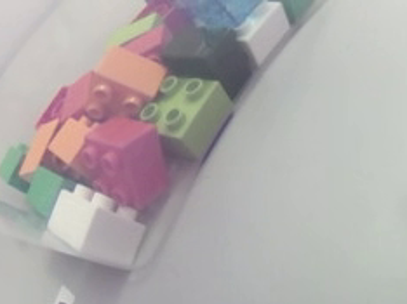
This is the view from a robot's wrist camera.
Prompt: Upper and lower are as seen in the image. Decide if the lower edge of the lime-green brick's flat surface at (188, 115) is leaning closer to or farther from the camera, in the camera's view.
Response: Farther

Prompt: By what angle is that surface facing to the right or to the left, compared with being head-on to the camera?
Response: 47° right

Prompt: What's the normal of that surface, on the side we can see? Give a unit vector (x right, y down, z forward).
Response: (0.75, 0.24, -0.61)

